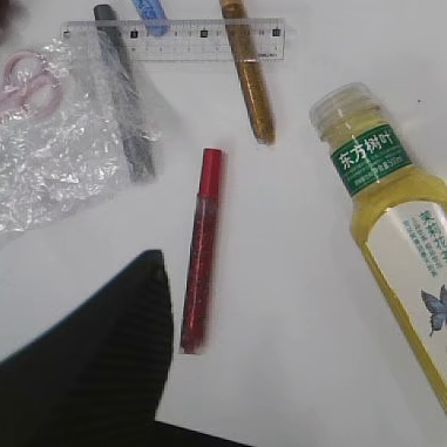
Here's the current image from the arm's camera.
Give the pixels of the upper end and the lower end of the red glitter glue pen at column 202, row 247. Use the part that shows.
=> column 213, row 149 and column 190, row 353
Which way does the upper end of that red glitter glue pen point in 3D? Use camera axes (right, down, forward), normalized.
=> x=0.10, y=-0.99, z=-0.04
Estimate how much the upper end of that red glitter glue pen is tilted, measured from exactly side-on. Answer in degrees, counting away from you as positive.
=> -5
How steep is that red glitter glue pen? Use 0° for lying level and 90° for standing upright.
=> 0°
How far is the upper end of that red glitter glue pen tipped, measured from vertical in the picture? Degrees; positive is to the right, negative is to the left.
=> 6
